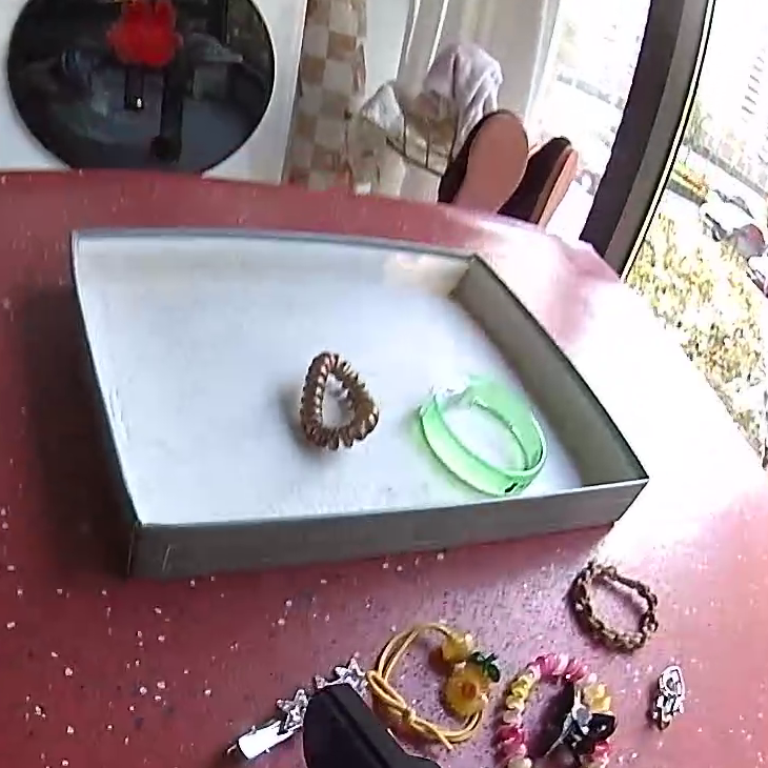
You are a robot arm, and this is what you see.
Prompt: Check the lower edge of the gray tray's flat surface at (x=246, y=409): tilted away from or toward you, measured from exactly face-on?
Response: Toward me.

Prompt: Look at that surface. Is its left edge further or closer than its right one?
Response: Closer.

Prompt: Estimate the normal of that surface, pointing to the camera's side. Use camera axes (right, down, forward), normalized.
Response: x=0.34, y=-0.74, z=-0.58

